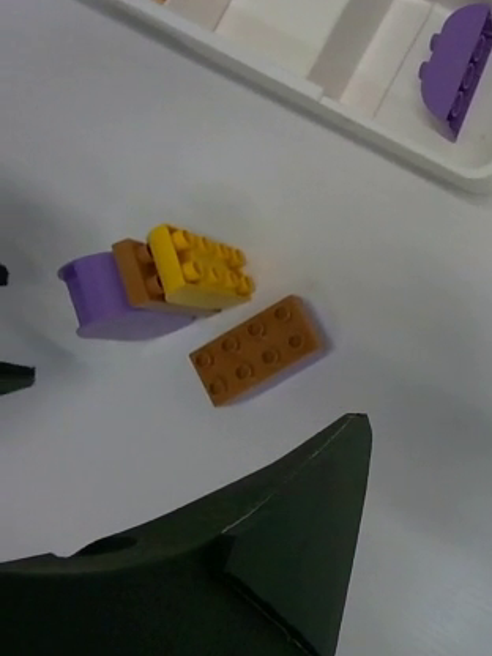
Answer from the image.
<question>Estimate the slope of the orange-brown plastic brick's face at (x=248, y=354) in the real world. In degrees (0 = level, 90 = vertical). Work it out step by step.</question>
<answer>Normal (right, down, forward): x=-0.47, y=-0.07, z=-0.88
Up: x=-0.47, y=-0.07, z=-0.88
Result: 0 degrees.</answer>
